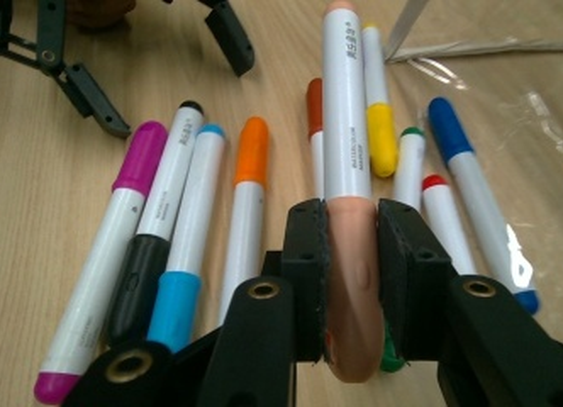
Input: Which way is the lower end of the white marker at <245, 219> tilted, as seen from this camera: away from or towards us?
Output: towards us
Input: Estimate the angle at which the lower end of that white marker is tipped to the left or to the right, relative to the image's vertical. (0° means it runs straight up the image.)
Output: to the left by 8 degrees
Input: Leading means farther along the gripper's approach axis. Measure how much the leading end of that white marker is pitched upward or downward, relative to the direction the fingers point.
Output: upward by 42 degrees
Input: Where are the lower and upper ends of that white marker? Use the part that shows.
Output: <230, 323> and <260, 118>
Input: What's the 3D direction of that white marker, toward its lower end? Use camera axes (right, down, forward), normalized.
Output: (-0.08, 0.86, -0.50)
